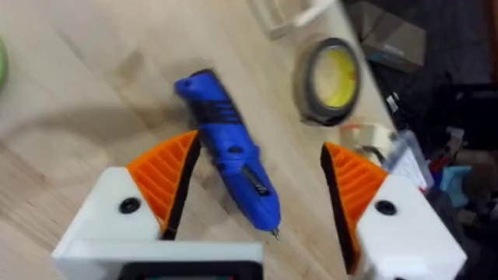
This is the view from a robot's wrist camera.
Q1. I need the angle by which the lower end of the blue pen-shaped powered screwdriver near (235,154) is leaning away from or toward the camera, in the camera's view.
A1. Away from the camera by 19°.

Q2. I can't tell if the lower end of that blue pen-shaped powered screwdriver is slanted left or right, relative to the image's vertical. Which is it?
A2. Right.

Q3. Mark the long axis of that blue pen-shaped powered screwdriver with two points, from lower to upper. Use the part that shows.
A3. (276,239) and (195,72)

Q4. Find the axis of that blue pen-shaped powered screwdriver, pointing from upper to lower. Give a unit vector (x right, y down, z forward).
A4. [0.40, 0.87, 0.27]

